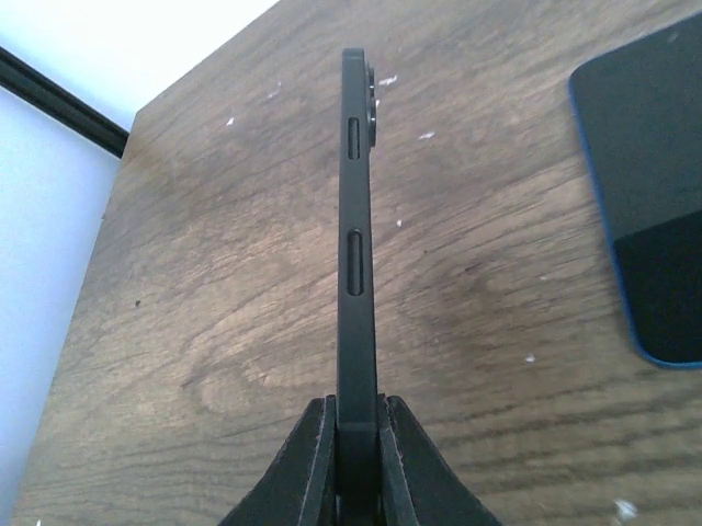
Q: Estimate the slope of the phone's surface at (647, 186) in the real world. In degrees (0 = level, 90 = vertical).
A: 1 degree
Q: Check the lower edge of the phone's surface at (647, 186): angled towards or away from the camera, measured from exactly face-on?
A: towards
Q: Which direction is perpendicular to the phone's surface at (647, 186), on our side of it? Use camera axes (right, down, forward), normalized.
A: x=-0.56, y=-0.38, z=-0.73
